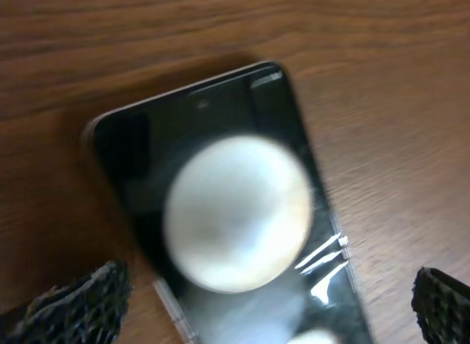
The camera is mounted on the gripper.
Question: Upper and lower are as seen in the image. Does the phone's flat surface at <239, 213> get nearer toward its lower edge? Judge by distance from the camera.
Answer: No

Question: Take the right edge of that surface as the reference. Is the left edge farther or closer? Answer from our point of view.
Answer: Closer

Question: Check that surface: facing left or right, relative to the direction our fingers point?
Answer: Right

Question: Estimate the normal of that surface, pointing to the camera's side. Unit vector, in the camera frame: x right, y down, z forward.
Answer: [0.37, 0.11, -0.92]

